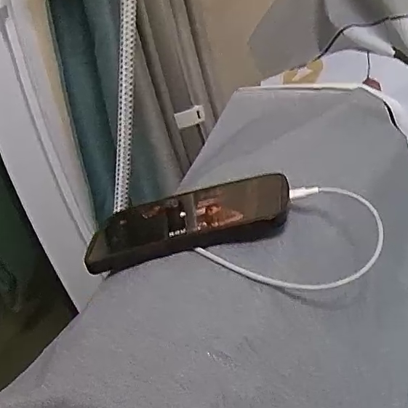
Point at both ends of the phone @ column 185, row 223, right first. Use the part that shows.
column 291, row 198 and column 83, row 253
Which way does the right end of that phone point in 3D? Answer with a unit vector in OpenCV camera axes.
(0.96, -0.20, -0.19)
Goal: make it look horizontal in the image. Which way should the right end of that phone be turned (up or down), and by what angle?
turn it 15 degrees down
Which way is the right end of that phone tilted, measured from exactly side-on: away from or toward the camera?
toward
